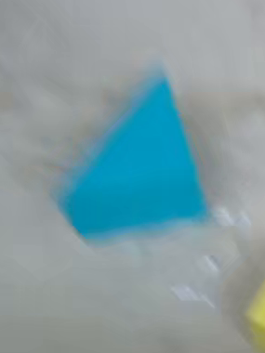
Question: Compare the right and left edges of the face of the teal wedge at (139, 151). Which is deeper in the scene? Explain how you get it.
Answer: Normal (right, down, forward): (-0.17, -0.51, -0.84)
Result: left

